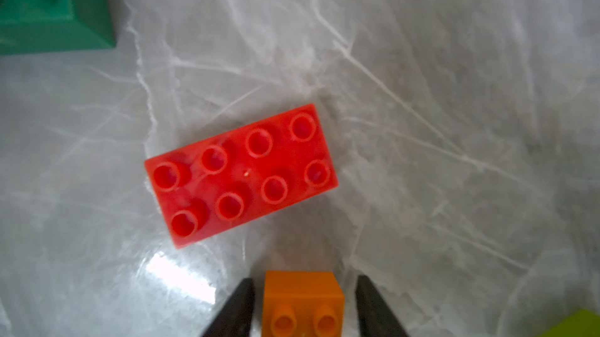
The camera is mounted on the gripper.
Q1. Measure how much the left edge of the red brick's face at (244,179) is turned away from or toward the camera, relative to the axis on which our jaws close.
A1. 8° toward

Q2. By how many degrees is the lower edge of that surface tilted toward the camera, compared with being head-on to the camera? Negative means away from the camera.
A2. -5

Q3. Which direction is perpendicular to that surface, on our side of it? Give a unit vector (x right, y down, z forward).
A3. x=0.13, y=0.03, z=-0.99

